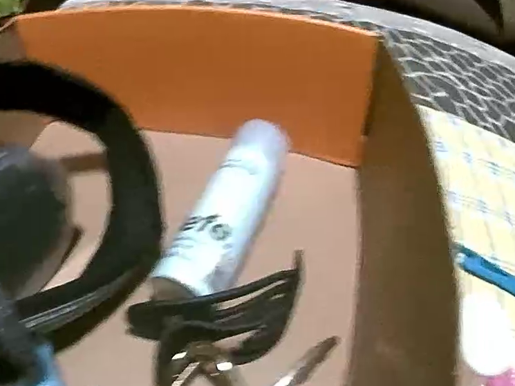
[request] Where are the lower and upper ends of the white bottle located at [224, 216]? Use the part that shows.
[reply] [168, 307] and [273, 124]
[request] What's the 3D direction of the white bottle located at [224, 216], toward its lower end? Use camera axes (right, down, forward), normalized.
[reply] x=-0.36, y=0.64, z=-0.68
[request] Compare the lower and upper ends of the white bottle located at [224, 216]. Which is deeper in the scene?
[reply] Upper
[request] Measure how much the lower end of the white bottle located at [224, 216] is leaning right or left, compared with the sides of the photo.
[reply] 30° left
